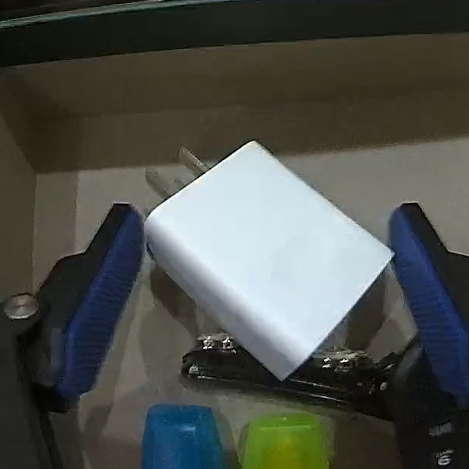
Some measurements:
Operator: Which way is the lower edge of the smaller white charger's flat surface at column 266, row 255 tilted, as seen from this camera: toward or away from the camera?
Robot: toward
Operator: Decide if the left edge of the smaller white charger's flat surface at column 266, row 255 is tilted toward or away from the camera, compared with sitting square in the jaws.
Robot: toward
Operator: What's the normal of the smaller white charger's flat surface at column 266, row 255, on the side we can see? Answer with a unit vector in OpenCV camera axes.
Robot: (0.13, -0.43, -0.90)
